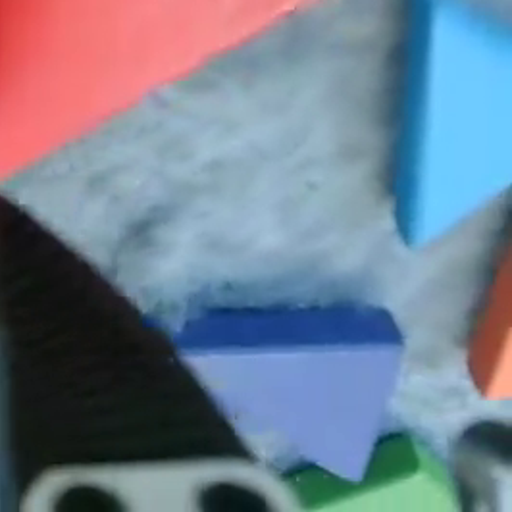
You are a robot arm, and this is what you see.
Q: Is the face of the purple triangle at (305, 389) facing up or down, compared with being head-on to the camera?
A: down
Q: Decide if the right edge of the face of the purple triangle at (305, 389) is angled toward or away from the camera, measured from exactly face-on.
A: away from the camera
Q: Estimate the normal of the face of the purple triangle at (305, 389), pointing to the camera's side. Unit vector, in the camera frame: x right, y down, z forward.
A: x=0.18, y=0.73, z=-0.65
